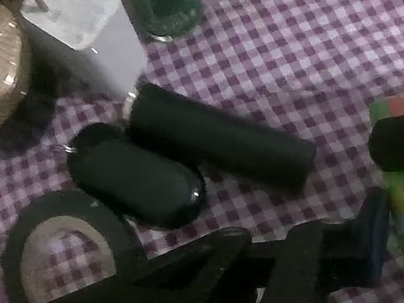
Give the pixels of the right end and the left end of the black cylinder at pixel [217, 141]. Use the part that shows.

[310, 171] and [126, 108]

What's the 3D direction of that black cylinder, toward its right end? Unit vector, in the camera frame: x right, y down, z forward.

(0.91, 0.30, -0.28)

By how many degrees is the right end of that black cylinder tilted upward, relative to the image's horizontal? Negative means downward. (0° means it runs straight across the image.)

-19

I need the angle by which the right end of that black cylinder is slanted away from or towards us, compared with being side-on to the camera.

15° towards

